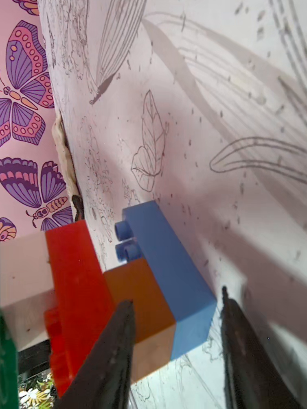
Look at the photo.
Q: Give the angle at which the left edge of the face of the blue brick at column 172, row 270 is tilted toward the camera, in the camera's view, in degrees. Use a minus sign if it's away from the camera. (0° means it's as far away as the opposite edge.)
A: 7
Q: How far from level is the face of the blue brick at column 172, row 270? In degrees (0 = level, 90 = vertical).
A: 90°.
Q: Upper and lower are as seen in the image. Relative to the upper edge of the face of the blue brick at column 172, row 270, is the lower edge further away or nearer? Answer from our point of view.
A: Nearer.
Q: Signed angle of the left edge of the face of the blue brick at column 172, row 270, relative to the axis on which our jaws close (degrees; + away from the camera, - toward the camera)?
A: -6
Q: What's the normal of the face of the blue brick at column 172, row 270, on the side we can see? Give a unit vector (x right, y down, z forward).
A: x=0.06, y=-0.75, z=-0.66
